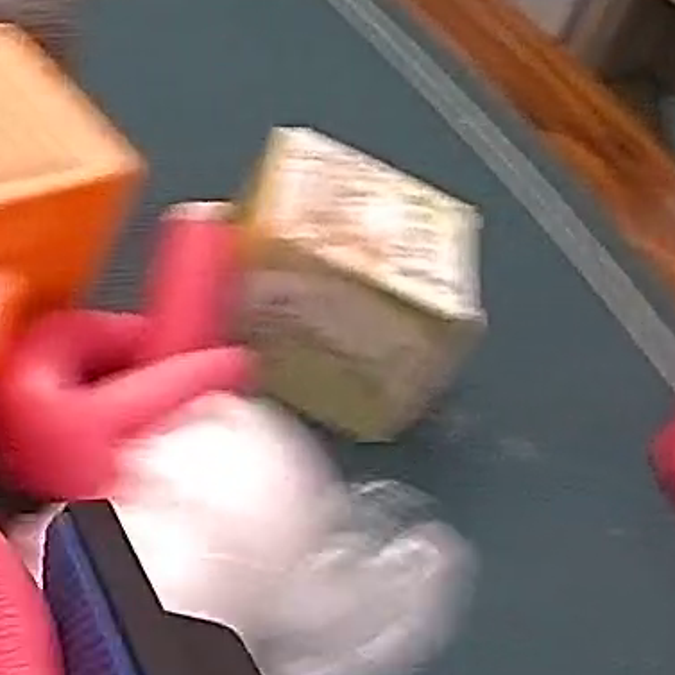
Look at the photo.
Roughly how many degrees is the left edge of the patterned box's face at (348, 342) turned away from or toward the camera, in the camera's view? Away by 4°
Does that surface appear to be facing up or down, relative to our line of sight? Down
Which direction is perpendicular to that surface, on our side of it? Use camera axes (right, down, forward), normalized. (-0.06, 0.63, -0.78)
